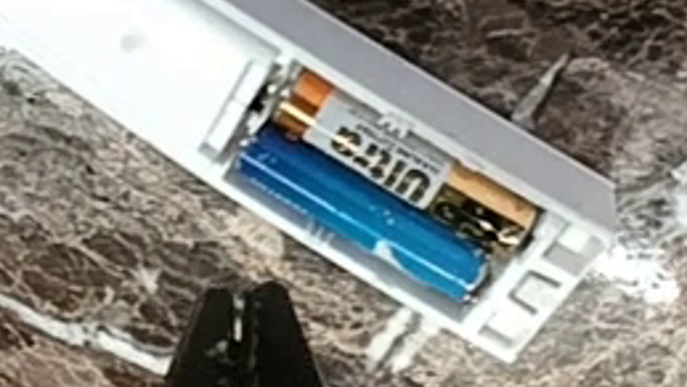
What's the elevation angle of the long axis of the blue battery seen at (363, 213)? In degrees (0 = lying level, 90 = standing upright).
1 degree.
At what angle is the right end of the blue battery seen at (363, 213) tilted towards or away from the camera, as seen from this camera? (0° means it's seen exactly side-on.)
Away by 3 degrees.
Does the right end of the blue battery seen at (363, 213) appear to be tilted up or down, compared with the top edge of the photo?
Down.
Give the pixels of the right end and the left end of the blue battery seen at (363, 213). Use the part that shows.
(481, 281) and (247, 143)
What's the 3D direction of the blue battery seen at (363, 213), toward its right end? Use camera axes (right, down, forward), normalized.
[0.85, 0.52, 0.02]
